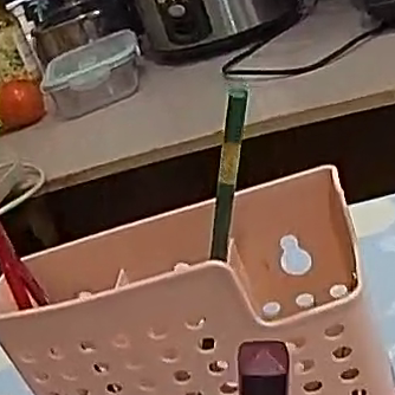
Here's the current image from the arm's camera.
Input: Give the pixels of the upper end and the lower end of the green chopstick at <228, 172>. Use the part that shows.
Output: <239, 85> and <217, 259>
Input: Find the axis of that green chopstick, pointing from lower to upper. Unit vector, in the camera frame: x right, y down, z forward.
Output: (0.07, -0.82, -0.57)
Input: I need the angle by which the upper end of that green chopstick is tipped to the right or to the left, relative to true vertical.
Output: 24° to the right
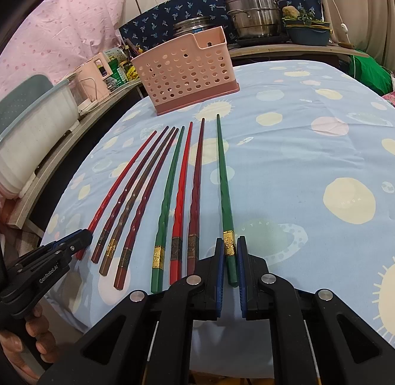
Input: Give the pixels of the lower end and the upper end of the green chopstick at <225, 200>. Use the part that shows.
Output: <234, 287> and <217, 114>
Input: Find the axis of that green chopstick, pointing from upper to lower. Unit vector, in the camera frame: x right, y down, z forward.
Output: (-0.03, 0.74, -0.68)
